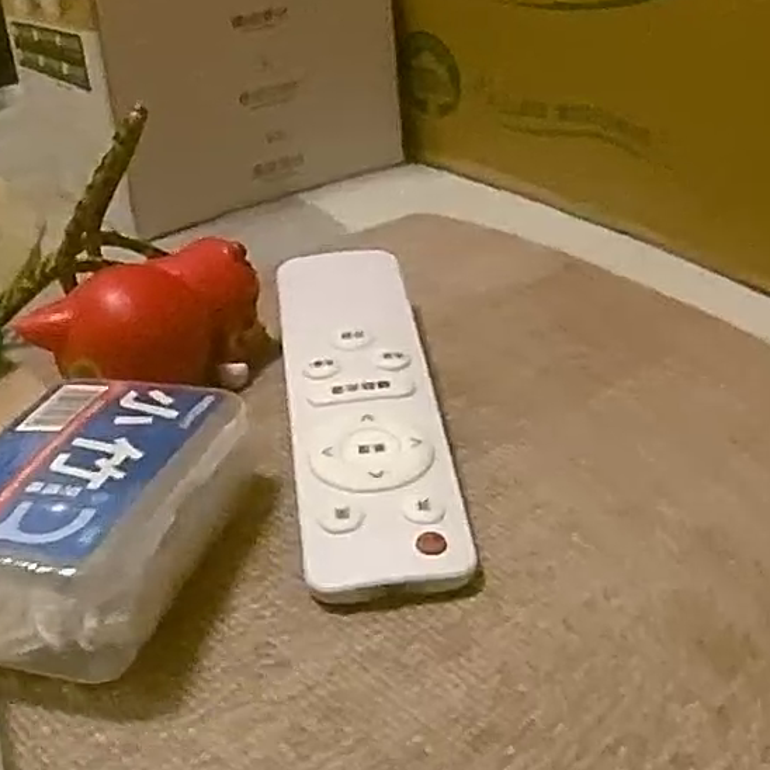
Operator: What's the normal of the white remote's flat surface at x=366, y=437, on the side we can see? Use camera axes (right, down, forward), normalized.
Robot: x=-0.04, y=-0.80, z=-0.60
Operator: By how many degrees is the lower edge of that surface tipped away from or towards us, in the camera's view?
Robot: Towards us by 50°.
